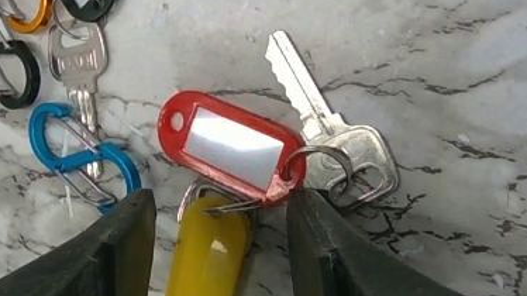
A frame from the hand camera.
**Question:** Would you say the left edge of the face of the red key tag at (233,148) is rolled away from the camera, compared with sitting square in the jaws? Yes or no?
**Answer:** yes

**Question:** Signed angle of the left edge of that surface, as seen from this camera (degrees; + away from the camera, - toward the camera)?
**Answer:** 26

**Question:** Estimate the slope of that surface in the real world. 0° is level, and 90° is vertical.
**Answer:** 2°

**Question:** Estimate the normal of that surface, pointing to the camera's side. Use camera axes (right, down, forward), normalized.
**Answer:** (-0.39, 0.08, -0.92)

